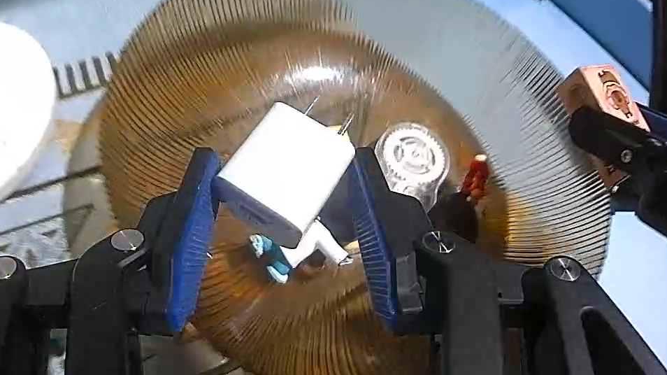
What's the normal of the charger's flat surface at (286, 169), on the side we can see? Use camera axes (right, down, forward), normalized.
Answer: x=0.28, y=-0.30, z=-0.91
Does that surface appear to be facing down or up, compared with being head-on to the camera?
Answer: Up.
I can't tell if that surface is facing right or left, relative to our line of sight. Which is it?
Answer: Right.
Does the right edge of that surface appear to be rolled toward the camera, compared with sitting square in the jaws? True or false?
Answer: False.
